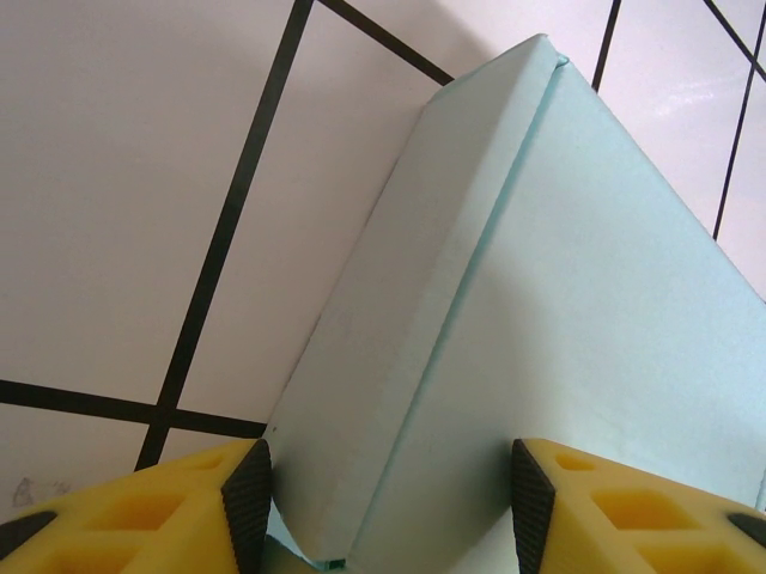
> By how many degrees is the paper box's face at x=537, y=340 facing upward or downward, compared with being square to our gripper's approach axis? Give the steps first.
Normal (right, down, forward): (0.49, 0.06, -0.87)
Fingers: (0.00, -0.44, 0.90)
Result: 22 degrees up
